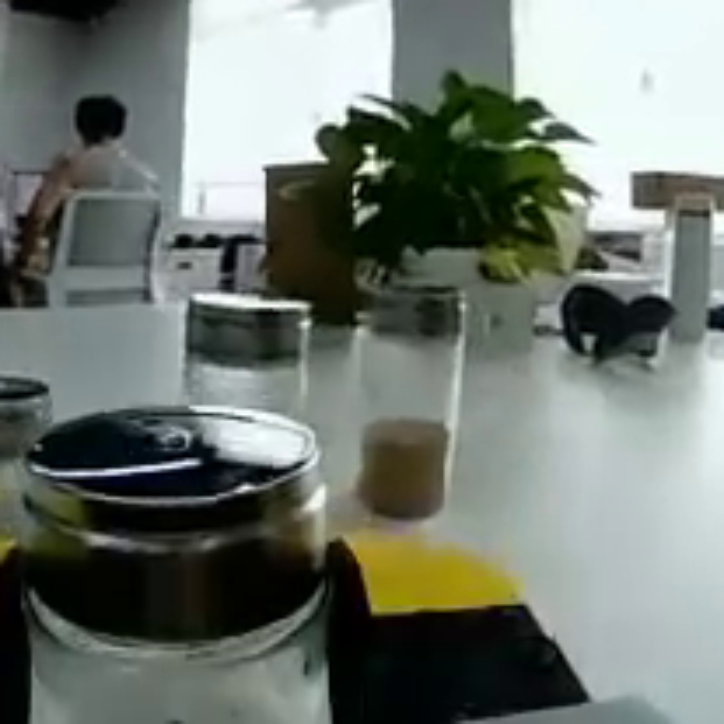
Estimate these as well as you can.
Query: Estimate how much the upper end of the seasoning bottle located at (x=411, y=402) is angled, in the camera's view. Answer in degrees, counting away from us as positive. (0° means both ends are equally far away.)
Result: -15
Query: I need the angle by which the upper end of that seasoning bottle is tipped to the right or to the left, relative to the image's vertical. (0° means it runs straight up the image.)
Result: To the right by 5°
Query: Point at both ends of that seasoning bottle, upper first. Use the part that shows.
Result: (x=418, y=285) and (x=399, y=518)
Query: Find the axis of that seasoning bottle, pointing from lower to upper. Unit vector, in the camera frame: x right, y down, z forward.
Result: [0.05, -0.98, -0.20]
